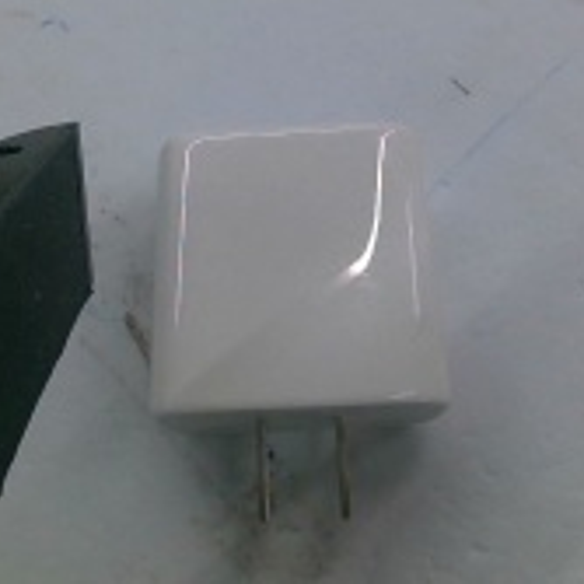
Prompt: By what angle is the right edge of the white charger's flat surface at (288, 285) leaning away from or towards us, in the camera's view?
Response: 2 degrees towards

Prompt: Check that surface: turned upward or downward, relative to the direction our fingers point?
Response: Up

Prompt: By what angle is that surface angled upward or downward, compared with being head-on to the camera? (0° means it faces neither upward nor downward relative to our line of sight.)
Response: 18 degrees up

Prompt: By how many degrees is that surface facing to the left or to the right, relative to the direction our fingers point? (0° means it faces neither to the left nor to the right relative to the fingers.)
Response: 4 degrees left

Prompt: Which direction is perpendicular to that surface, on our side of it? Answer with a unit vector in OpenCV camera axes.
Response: [-0.03, -0.30, -0.95]

